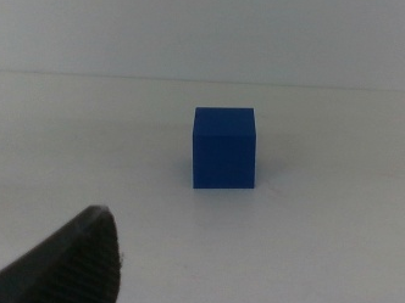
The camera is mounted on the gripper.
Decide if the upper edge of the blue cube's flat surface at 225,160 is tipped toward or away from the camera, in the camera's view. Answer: toward the camera
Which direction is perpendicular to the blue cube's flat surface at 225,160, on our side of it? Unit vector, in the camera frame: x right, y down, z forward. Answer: [-0.03, 0.57, -0.82]
